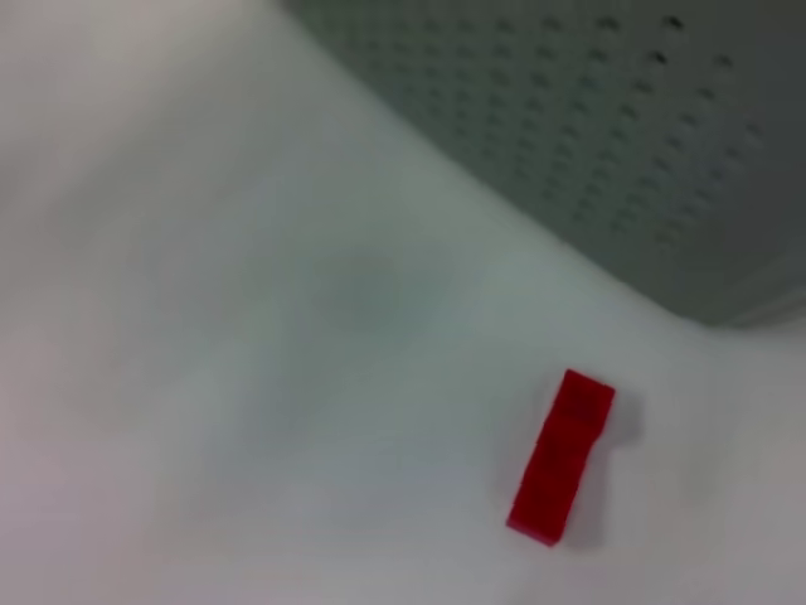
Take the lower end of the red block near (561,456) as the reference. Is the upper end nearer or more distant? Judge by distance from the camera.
more distant
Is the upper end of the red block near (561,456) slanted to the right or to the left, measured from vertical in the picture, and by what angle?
right by 23°
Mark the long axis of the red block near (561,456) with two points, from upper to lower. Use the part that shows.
(594,379) and (527,535)
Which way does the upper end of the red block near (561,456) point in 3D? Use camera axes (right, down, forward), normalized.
[0.45, -0.86, 0.25]
